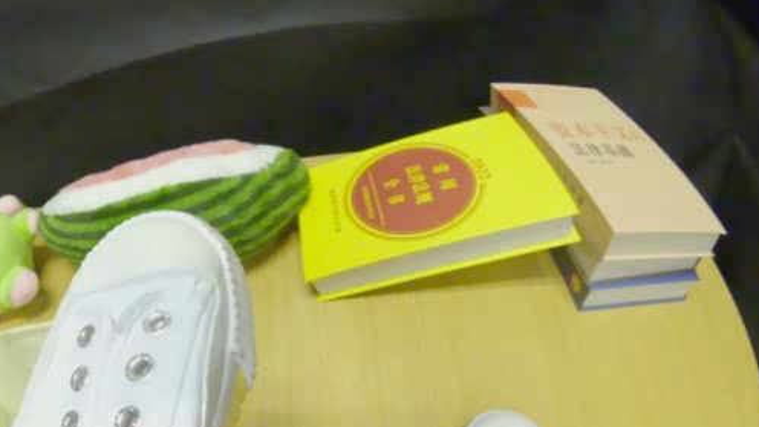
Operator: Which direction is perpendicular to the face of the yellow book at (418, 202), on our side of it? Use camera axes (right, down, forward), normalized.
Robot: x=-0.33, y=-0.61, z=-0.71
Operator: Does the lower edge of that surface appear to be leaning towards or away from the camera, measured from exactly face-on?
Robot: Towards.
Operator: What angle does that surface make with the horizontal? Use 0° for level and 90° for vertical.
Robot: 20°.
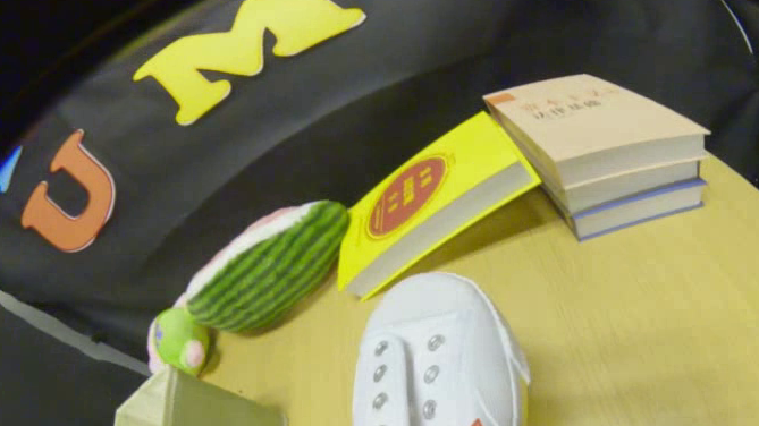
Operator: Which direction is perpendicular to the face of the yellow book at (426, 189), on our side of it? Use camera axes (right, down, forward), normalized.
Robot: x=-0.78, y=-0.49, z=-0.39
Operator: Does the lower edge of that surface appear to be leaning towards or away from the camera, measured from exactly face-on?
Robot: Towards.
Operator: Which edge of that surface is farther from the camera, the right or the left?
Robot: Left.
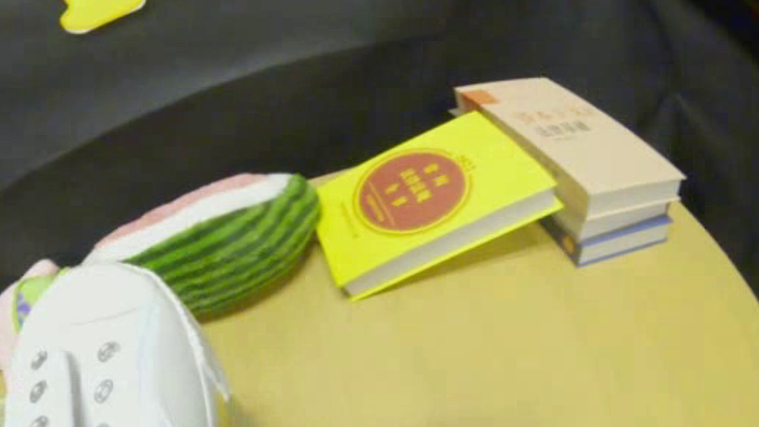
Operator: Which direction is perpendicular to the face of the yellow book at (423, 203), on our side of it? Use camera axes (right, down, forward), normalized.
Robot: x=-0.42, y=-0.57, z=-0.70
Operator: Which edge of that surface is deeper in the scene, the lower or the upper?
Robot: Upper.
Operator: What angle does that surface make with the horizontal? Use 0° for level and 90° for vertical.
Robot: 20°.
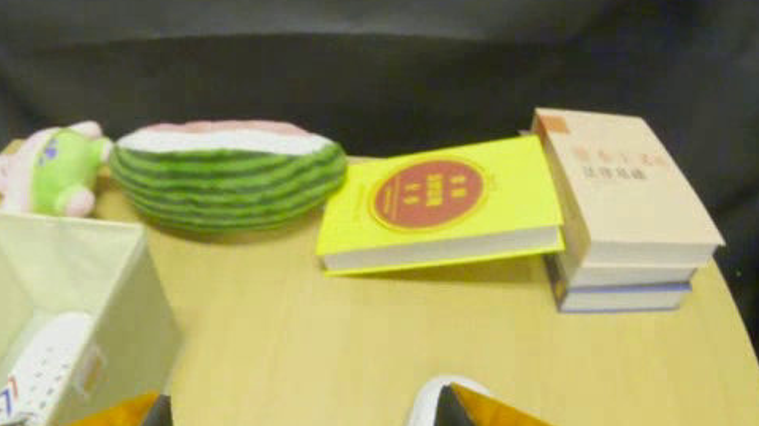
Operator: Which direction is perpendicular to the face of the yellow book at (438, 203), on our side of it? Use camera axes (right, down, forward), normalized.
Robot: x=-0.30, y=-0.70, z=-0.64
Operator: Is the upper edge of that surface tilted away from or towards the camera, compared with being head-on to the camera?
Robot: Away.
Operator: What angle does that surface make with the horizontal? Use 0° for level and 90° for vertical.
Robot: 20°.
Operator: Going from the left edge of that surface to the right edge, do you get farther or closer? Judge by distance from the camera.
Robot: Closer.
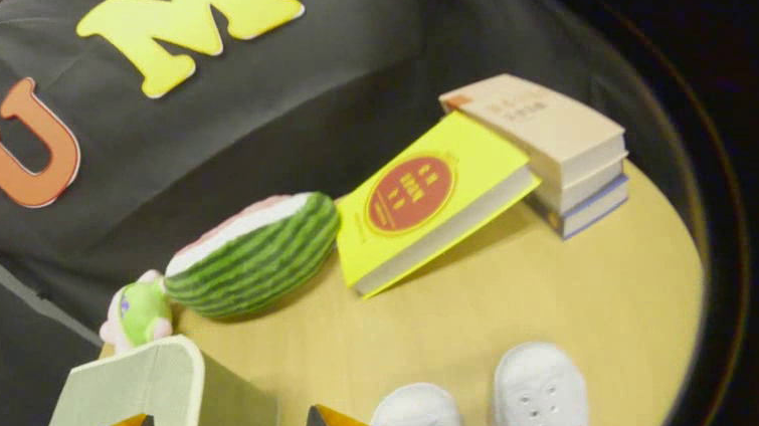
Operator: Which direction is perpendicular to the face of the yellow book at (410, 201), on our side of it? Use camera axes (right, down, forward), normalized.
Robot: x=-0.60, y=-0.51, z=-0.61
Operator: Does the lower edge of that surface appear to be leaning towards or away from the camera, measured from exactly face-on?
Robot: Towards.
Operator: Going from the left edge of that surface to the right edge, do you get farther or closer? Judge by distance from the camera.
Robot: Closer.
